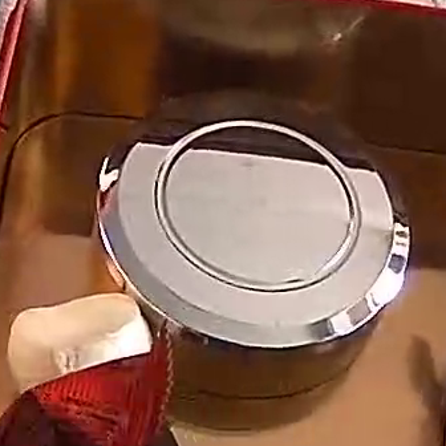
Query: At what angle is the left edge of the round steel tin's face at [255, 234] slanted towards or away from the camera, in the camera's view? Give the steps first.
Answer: Normal (right, down, forward): (0.15, -0.57, -0.81)
Result: 12° towards.
